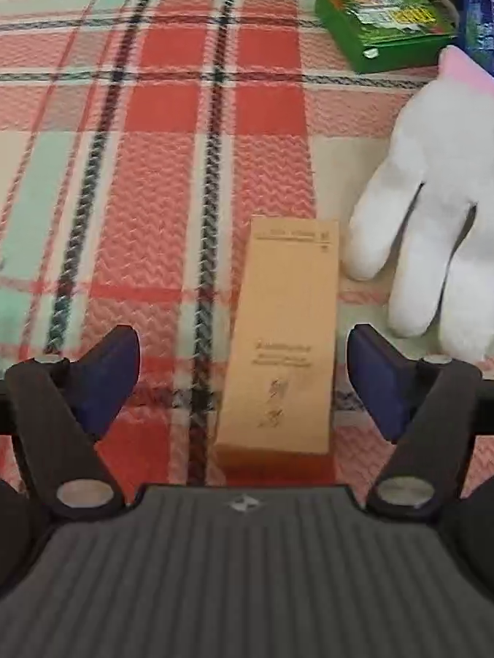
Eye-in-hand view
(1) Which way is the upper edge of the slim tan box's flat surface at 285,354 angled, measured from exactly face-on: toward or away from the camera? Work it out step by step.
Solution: Normal (right, down, forward): x=-0.06, y=-0.50, z=-0.86
Result: Away
